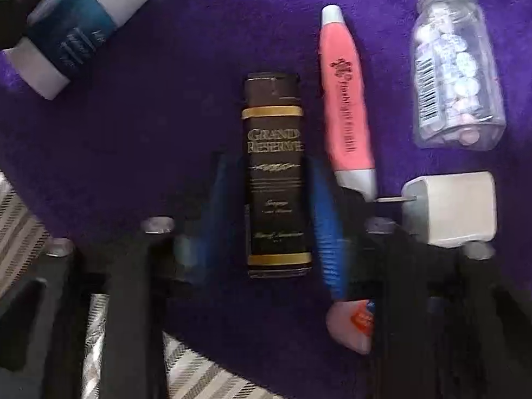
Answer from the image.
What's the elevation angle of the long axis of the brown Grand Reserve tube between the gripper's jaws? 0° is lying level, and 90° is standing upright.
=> 1 degree
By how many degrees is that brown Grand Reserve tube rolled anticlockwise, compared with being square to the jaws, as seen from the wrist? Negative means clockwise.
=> 3
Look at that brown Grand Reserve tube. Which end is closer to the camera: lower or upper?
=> lower
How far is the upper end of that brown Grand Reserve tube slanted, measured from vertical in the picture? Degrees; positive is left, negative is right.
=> 2
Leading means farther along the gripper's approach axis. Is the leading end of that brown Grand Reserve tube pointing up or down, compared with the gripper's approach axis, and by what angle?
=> up by 49 degrees
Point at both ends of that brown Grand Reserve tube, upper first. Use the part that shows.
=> column 270, row 72 and column 278, row 276
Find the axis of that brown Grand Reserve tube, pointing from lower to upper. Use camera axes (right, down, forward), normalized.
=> x=-0.03, y=-1.00, z=0.08
